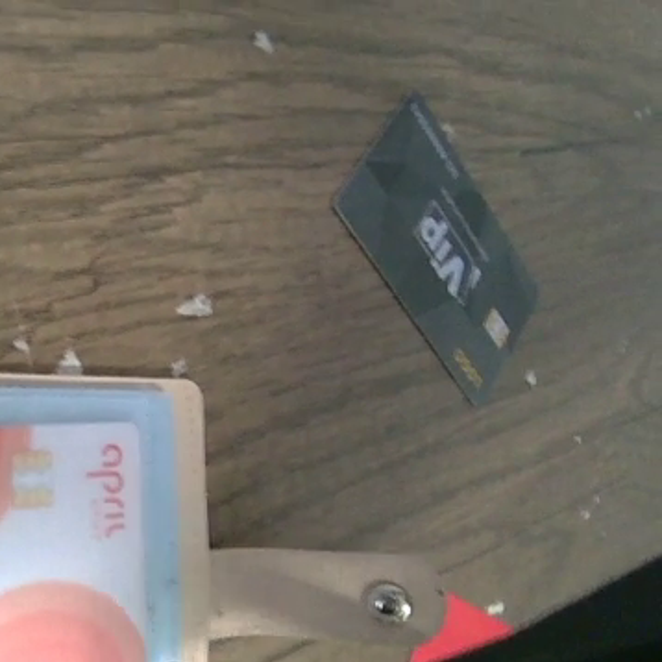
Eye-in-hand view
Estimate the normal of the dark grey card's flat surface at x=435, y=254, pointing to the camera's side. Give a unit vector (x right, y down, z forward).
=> [0.73, -0.13, -0.67]
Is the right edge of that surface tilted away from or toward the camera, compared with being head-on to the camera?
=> away
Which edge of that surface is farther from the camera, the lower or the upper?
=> upper
